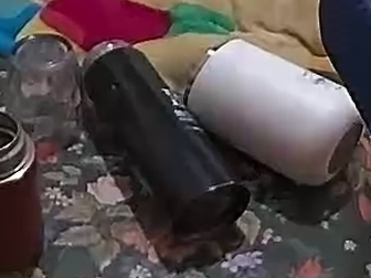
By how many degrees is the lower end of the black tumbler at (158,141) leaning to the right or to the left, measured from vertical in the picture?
To the right by 35 deg
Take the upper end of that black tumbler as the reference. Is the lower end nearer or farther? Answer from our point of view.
Nearer
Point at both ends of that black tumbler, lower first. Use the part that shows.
(222,231) and (95,49)
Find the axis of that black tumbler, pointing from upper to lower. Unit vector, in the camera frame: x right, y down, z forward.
(0.46, 0.63, -0.63)
